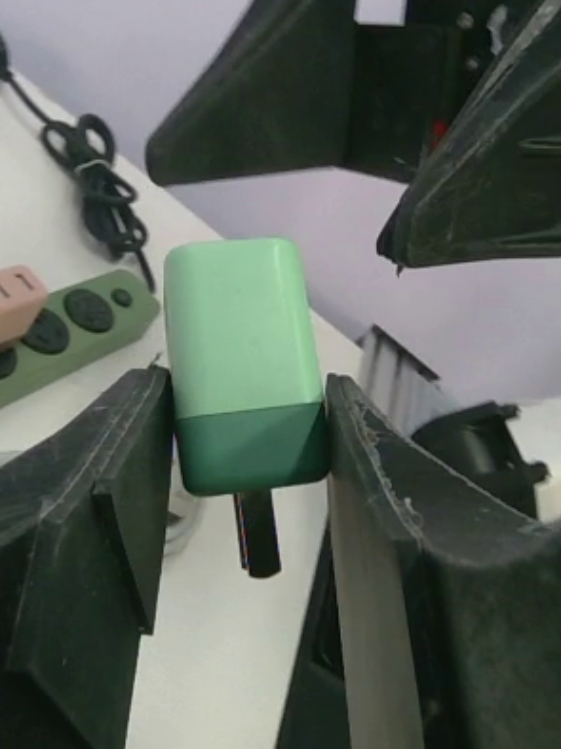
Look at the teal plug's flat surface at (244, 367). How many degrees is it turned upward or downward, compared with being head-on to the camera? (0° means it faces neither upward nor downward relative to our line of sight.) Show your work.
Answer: Normal (right, down, forward): x=0.08, y=-0.18, z=-0.98
Result: up by 11°
